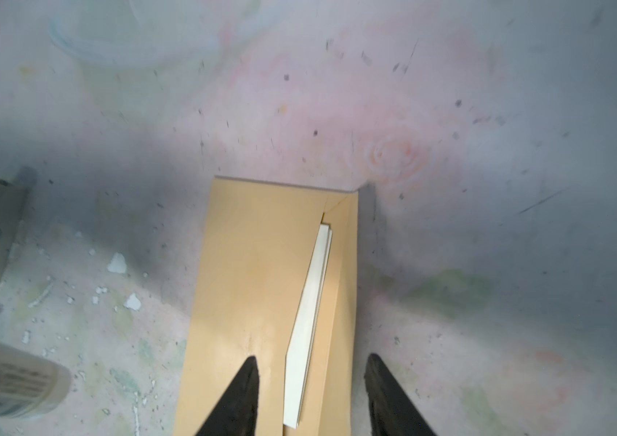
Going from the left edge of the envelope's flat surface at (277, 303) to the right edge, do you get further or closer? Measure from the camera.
Closer
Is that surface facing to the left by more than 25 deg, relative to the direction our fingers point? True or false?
False
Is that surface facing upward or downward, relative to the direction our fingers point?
Up
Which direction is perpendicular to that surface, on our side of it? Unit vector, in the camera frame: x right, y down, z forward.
x=-0.24, y=-0.11, z=-0.97
